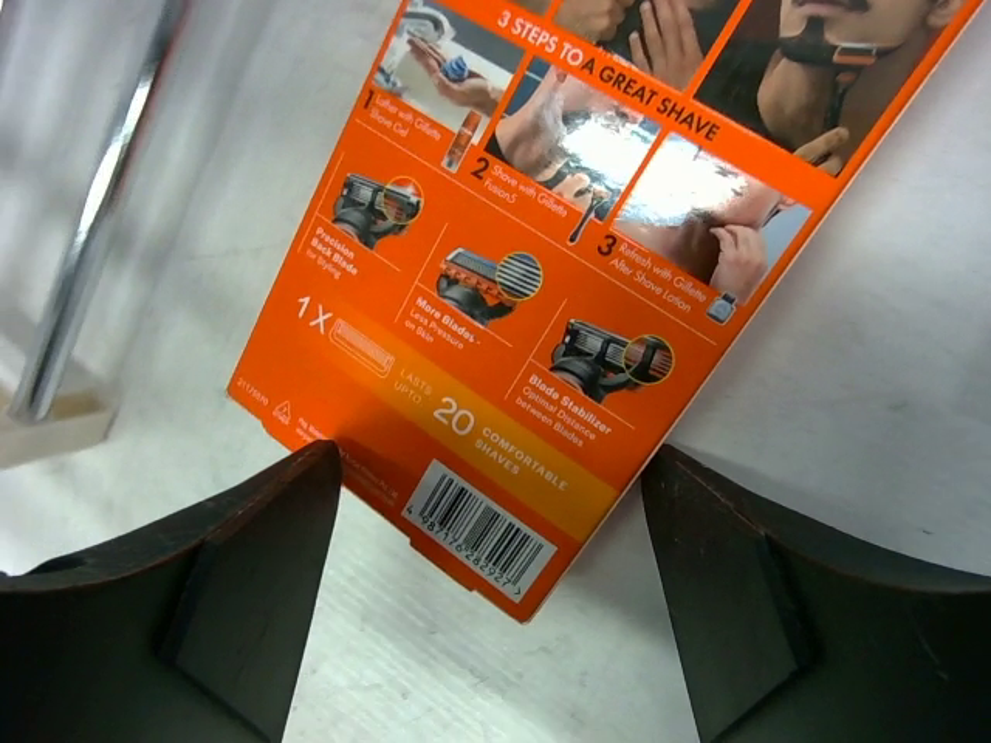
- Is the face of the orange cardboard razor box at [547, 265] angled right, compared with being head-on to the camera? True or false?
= false
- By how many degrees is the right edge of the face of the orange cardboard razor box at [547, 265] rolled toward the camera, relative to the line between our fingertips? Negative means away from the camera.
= 19
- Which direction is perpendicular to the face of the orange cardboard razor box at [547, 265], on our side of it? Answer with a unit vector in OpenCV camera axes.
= [-0.31, 0.12, -0.94]
